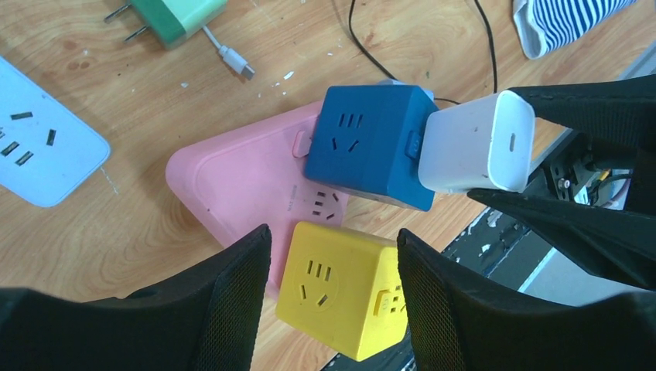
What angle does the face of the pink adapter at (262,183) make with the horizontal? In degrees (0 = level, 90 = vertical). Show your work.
Normal (right, down, forward): [0.63, 0.12, -0.77]
Up: [0.46, 0.08, -0.88]
Result: 12 degrees
